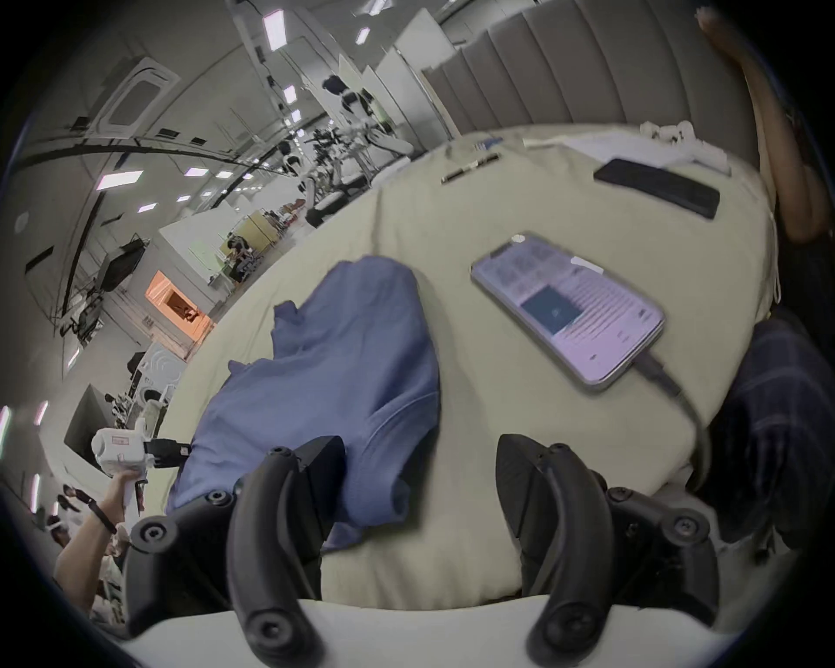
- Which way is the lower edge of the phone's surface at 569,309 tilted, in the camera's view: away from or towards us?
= Towards us
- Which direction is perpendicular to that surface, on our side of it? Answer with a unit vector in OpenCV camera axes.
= [-0.49, -0.58, -0.65]
